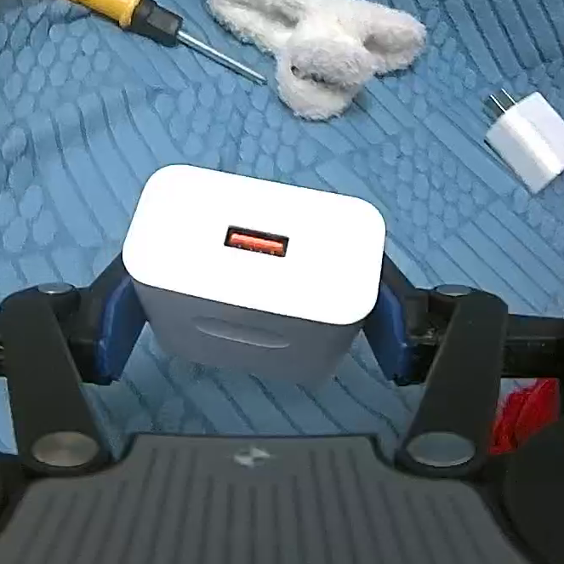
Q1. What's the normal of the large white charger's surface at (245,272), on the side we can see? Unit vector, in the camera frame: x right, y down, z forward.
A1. x=0.05, y=-0.32, z=-0.95

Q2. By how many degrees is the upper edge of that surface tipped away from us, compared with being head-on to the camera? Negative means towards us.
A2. 19

